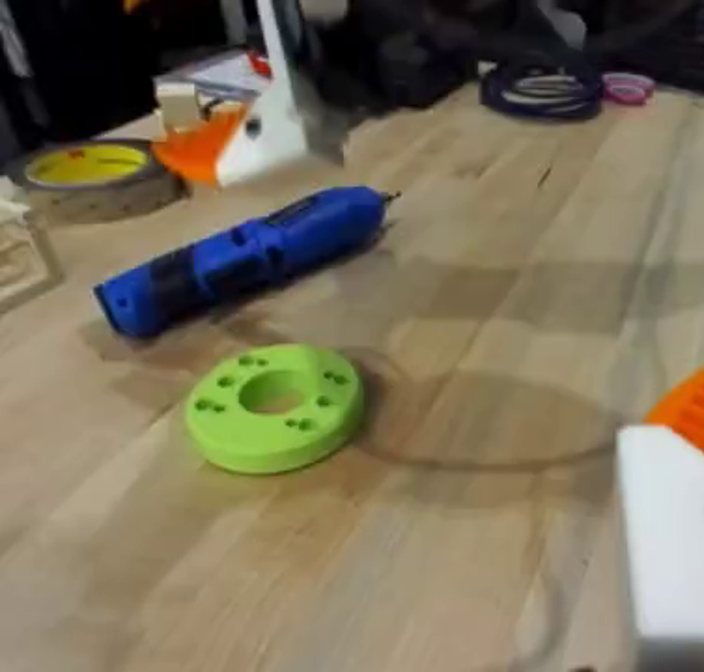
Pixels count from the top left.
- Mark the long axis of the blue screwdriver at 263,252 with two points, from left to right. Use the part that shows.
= 105,316 and 399,197
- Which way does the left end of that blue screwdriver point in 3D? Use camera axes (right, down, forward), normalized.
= (-0.81, 0.45, -0.37)
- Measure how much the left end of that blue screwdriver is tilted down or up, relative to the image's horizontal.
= down by 22 degrees
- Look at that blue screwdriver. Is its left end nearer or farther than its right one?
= nearer
